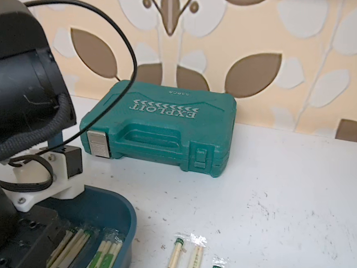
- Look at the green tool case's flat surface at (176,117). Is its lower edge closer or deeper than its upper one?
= closer
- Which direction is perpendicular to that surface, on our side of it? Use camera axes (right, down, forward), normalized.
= x=0.05, y=-0.86, z=-0.50
